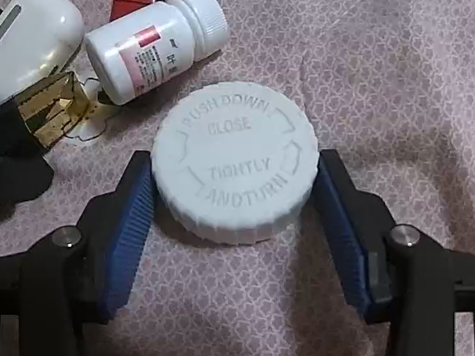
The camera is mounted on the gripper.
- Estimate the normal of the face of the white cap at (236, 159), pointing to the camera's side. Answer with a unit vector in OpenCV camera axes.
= (-0.03, -0.37, -0.93)
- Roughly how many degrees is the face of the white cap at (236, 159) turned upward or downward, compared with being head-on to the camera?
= up by 25 deg
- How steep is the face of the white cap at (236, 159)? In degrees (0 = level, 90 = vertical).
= 6 deg
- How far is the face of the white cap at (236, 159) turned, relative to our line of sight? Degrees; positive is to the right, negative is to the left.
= -2
